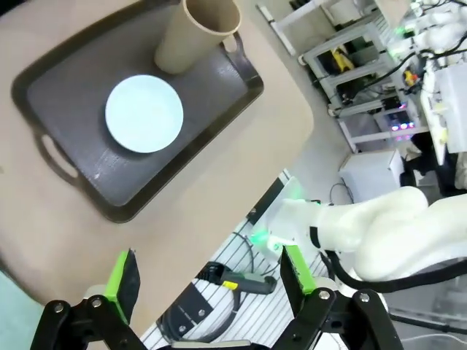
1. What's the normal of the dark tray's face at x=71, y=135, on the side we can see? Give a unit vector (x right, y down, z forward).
(0.53, -0.05, -0.84)
